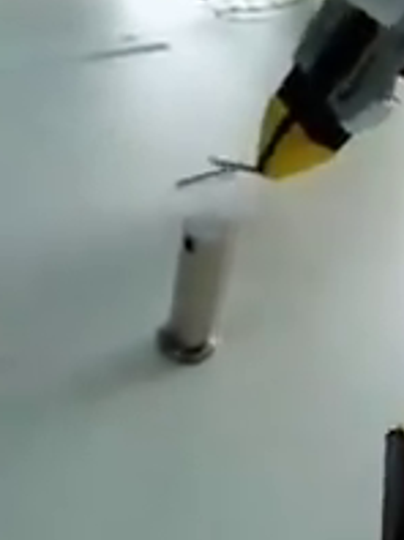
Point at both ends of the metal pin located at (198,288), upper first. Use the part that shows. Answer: (211,212) and (183,363)
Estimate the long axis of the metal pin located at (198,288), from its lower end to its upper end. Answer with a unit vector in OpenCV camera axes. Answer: x=0.14, y=-0.78, z=-0.61
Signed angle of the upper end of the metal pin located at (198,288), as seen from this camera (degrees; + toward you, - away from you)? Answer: 40
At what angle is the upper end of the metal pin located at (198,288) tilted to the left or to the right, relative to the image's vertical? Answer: 11 deg to the right
